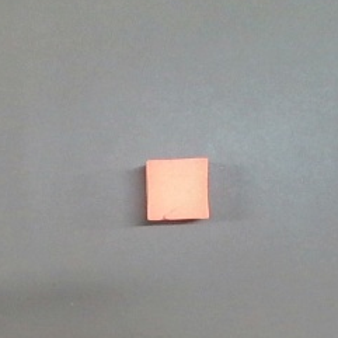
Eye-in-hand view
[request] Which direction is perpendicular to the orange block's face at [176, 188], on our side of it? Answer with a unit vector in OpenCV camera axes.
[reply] [0.03, -0.10, -0.99]
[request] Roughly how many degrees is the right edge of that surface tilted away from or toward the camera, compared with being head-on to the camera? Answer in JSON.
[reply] {"direction": "away", "degrees": 2}
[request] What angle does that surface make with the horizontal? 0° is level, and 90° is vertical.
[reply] 2 degrees
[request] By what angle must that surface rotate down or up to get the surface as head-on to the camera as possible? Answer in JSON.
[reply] {"turn": "down", "degrees": 4}
